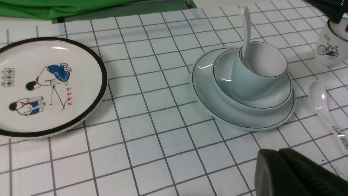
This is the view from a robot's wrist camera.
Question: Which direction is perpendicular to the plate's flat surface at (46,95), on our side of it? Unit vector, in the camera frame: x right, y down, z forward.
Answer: x=0.12, y=-0.59, z=-0.80

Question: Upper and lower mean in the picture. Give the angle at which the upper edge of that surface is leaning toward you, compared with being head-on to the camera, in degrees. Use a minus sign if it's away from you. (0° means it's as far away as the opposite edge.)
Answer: -38

